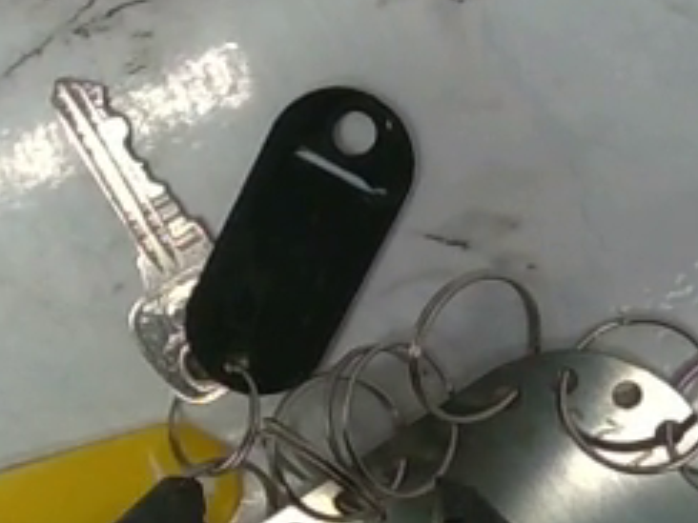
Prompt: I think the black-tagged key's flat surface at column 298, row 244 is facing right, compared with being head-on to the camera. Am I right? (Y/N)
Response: N

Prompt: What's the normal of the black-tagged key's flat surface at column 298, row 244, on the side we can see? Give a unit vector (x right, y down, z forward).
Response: (-0.14, 0.15, -0.98)

